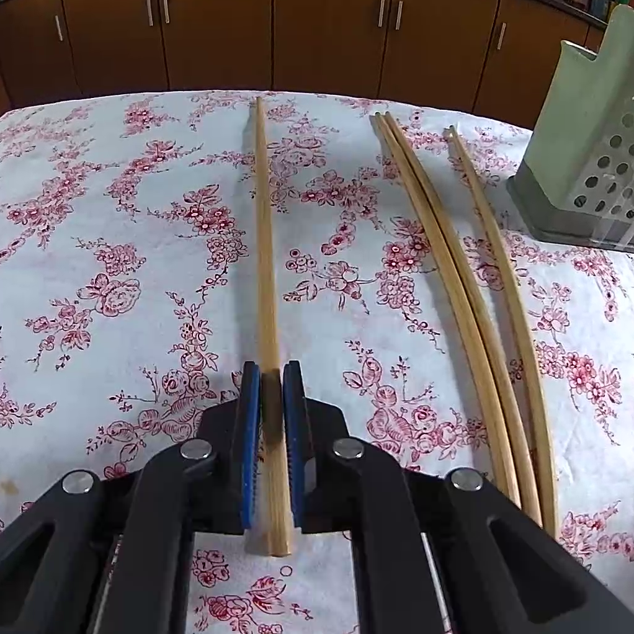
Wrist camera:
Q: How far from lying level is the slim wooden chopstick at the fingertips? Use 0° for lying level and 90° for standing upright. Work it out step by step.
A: Ends: lower x=278, y=556; upper x=259, y=97
Axis, upper to lower (right, down, forward): [0.11, 0.85, -0.52]
Up: [0.11, -0.54, -0.83]
Result: 1 degree.
